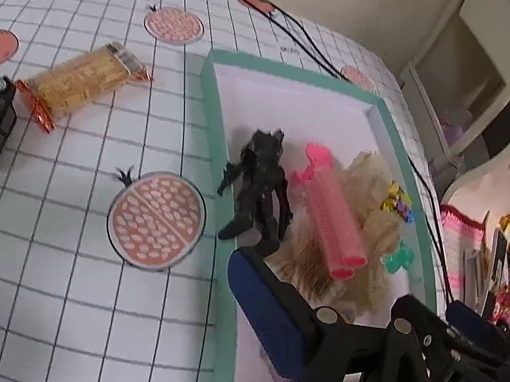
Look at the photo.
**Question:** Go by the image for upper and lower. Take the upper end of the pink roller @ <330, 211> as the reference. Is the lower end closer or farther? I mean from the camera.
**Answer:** Closer

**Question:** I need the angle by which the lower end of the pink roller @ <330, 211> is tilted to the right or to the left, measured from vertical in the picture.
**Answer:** Right by 20°

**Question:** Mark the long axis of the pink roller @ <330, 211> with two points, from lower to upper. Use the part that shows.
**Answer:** <351, 277> and <303, 146>

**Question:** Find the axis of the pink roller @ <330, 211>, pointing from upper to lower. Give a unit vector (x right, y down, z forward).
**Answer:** x=0.13, y=0.65, z=-0.75

